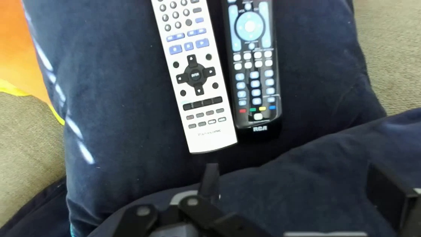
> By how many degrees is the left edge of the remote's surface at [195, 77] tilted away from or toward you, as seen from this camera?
away by 8 deg
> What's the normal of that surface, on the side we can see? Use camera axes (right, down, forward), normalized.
[-0.08, 0.11, -0.99]
